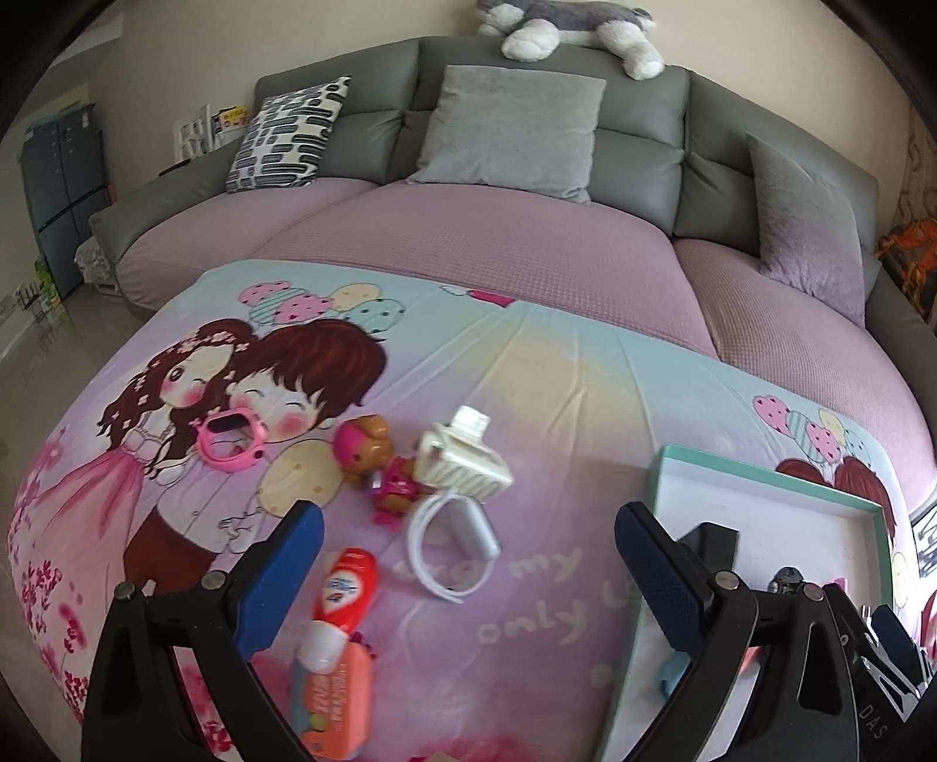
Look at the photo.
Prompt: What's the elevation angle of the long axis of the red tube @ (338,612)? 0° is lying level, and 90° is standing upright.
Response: 19°

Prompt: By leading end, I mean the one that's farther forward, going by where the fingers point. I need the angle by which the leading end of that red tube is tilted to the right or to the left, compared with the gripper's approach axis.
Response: To the right by 11°

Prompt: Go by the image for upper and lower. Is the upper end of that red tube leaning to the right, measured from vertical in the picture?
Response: Yes

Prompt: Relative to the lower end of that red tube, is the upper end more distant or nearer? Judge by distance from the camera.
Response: More distant

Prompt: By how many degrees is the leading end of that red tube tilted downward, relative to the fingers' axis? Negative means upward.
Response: -14

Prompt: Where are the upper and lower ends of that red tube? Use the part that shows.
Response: (366,551) and (311,672)

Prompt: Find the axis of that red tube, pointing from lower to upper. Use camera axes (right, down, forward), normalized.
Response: [0.17, -0.42, 0.89]

